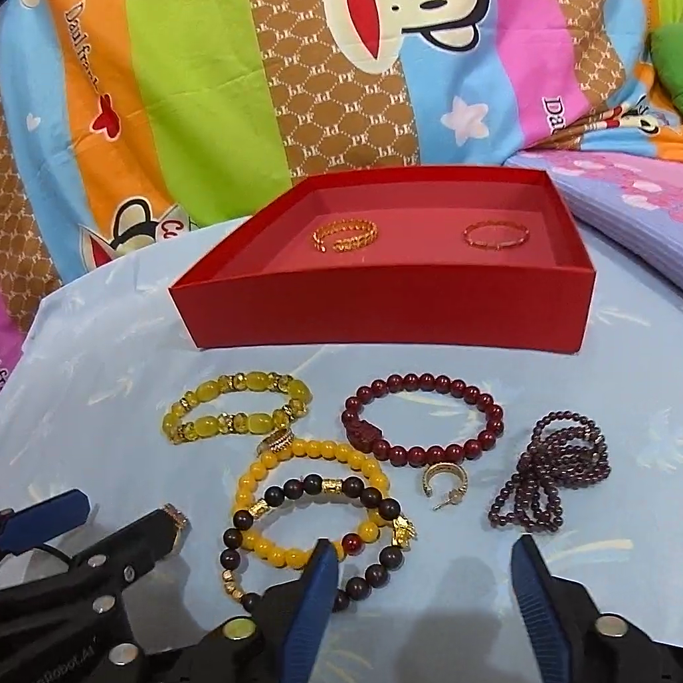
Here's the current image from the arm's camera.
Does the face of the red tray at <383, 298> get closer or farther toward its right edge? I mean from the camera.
Closer.
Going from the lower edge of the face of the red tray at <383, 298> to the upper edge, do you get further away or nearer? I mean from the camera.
Nearer.
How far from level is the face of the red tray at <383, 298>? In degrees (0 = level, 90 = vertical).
88 degrees.
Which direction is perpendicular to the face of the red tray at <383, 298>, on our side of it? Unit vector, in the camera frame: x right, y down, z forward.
[-0.27, 0.62, -0.73]
